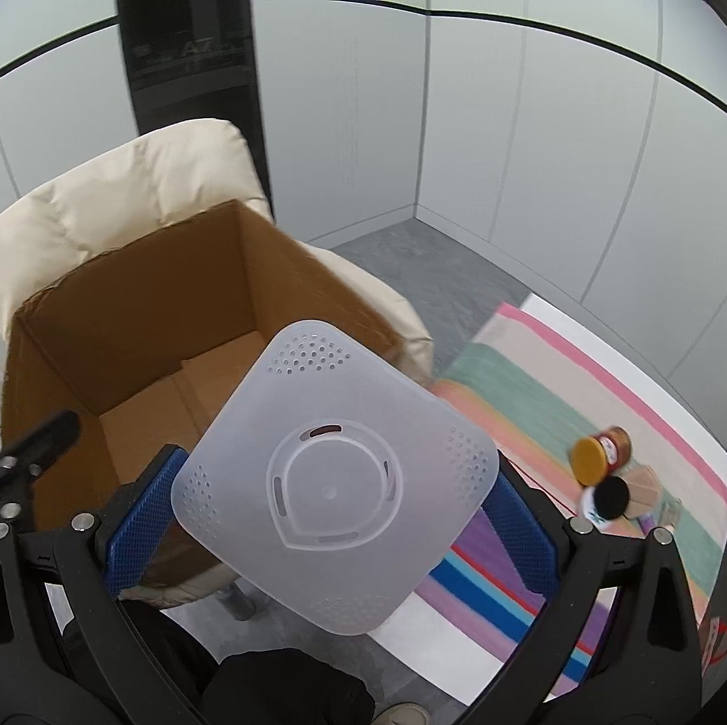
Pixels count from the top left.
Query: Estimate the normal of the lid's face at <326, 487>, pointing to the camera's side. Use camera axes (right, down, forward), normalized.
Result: (0.07, -0.08, -0.99)
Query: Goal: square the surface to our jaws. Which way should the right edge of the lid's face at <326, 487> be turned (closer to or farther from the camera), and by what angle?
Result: turn it farther from the camera by 2°
